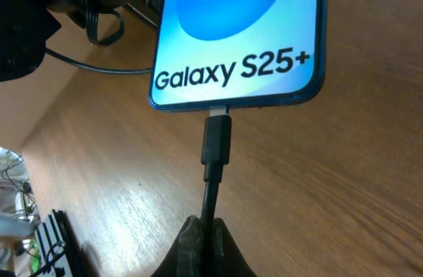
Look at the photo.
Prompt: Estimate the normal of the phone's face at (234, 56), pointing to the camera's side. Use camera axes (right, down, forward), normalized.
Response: [-0.51, -0.17, -0.84]

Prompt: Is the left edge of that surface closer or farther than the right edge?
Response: Farther

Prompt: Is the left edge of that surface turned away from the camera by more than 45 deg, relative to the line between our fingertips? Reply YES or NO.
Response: NO

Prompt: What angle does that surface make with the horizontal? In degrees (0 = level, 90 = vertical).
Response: 13 deg

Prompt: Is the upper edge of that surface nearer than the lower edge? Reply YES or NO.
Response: NO

